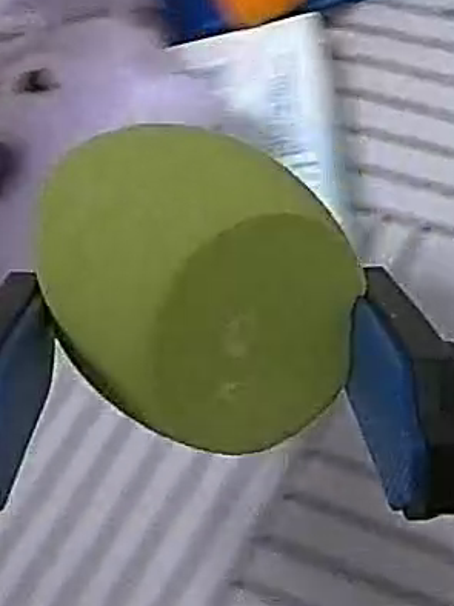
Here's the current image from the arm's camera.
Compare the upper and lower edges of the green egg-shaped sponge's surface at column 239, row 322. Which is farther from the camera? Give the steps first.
Normal (right, down, forward): x=0.34, y=0.27, z=-0.90
Result: lower
